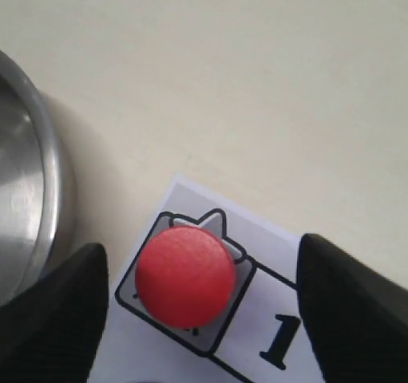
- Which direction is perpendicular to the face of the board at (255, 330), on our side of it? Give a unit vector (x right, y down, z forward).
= (-0.11, -0.20, -0.97)
